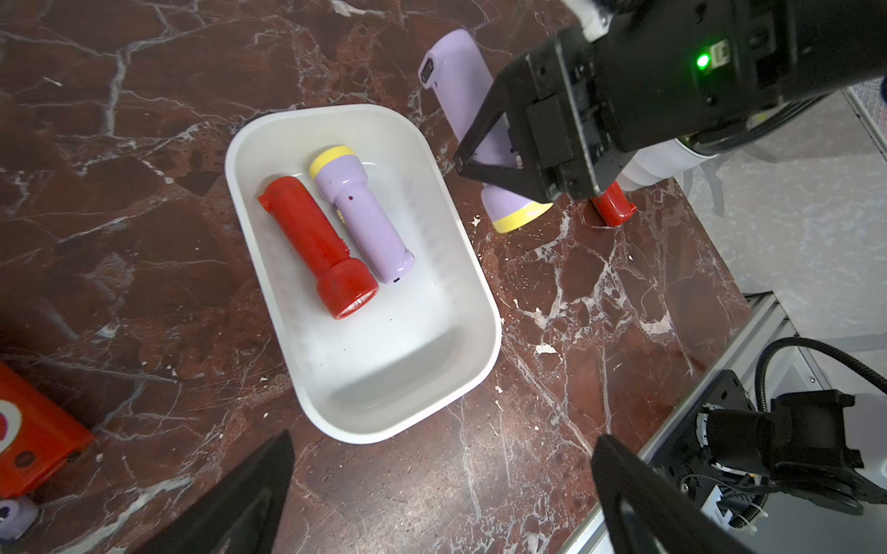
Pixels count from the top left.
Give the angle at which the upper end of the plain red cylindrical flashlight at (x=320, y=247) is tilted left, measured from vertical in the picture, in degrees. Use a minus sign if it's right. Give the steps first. Ends: upper (x=276, y=179); lower (x=359, y=308)
Result: 33
